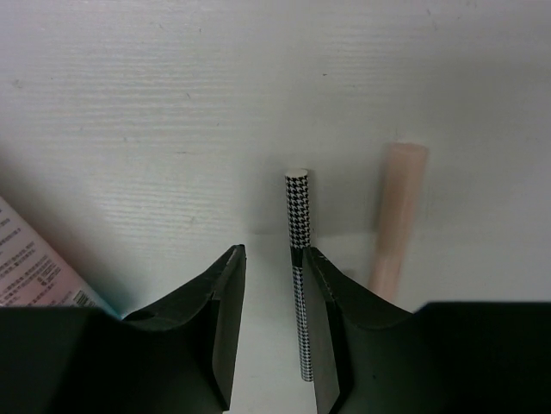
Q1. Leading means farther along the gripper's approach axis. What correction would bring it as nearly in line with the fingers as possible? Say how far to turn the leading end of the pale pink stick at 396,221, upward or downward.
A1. Turn it 69 degrees downward.

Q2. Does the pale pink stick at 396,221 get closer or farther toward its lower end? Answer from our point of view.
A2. Farther.

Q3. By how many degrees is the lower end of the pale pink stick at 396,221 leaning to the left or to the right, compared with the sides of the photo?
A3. 11 degrees to the left.

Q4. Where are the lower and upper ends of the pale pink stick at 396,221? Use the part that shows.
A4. 380,298 and 411,143

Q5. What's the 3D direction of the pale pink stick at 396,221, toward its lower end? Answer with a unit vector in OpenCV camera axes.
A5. [-0.01, 0.88, 0.47]

